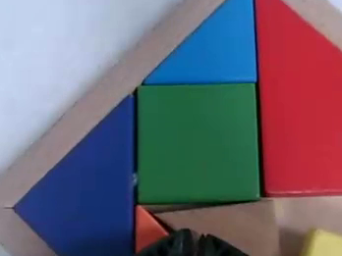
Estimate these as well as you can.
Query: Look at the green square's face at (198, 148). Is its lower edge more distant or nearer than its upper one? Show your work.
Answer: Normal (right, down, forward): x=-0.10, y=-0.23, z=-0.97
Result: Nearer
